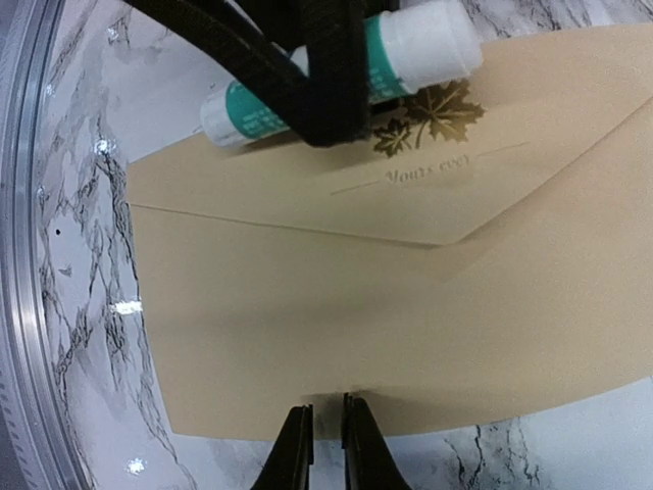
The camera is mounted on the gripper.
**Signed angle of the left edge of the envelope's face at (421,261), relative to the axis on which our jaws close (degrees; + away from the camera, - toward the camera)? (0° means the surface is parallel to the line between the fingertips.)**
18

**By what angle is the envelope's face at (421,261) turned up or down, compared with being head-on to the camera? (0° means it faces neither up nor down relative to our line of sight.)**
0°

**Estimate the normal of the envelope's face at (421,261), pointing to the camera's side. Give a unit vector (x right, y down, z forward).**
(-0.29, -0.04, -0.96)

